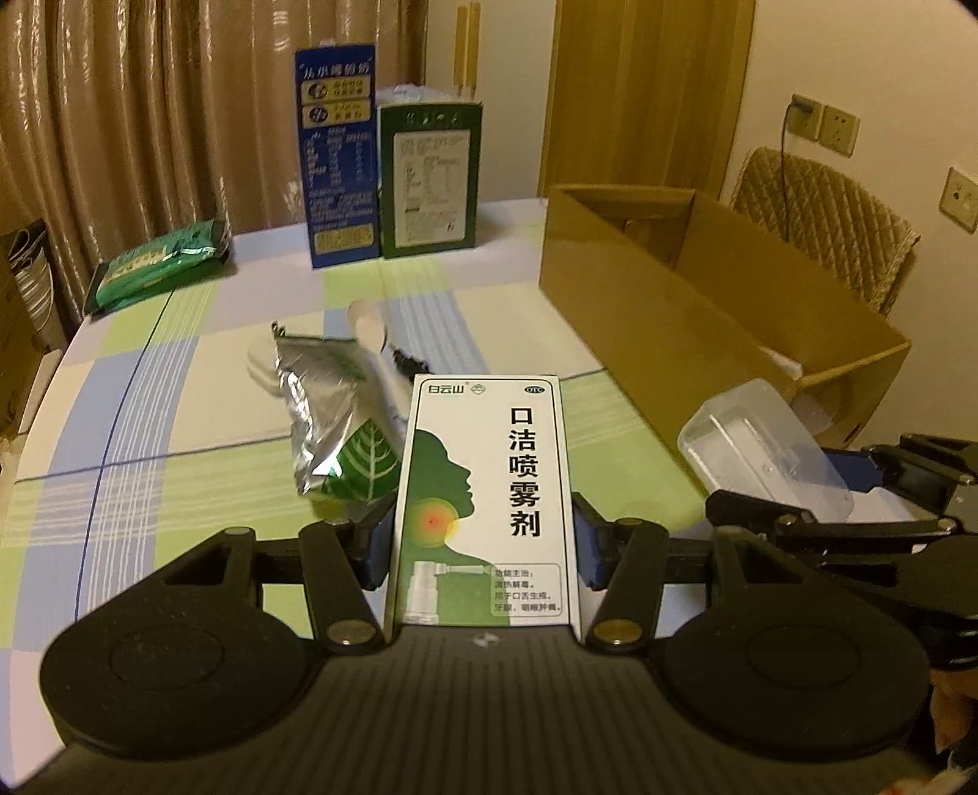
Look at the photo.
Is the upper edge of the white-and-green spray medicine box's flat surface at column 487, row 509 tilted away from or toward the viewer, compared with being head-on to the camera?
Away from the viewer
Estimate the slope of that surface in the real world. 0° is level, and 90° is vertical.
9 deg
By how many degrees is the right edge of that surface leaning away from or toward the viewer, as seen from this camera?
1 deg toward the viewer
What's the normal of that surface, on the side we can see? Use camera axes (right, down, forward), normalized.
(-0.01, -0.64, -0.77)
